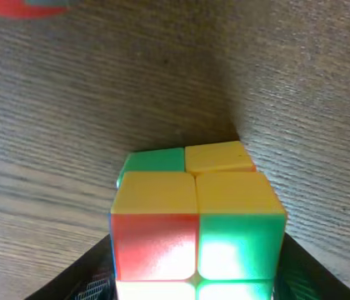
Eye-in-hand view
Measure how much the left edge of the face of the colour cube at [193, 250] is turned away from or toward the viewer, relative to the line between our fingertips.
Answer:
2° toward
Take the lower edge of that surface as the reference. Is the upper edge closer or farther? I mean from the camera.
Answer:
closer
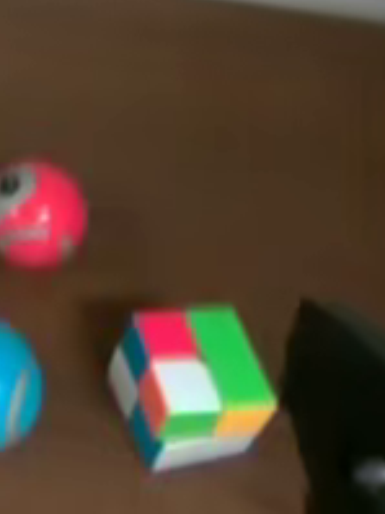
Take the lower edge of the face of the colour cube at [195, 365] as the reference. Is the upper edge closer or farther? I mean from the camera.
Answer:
farther
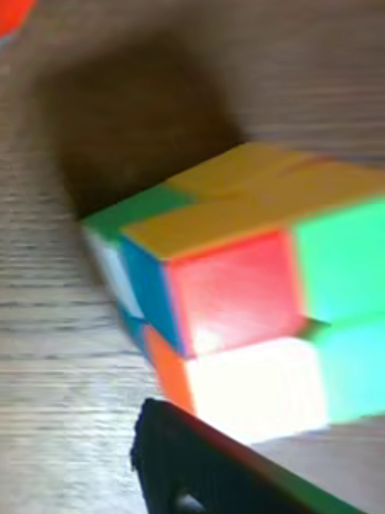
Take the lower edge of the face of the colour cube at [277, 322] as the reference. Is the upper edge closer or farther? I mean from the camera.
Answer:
closer
